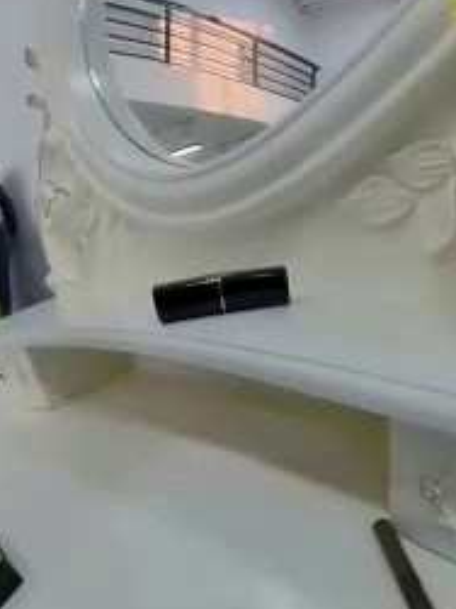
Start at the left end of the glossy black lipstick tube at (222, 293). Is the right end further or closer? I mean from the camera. closer
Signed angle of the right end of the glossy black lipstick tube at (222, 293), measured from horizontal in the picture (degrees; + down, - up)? -10
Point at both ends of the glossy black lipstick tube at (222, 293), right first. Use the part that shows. (288, 284) and (154, 306)
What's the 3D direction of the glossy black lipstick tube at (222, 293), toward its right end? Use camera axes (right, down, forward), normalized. x=0.98, y=-0.17, z=-0.14
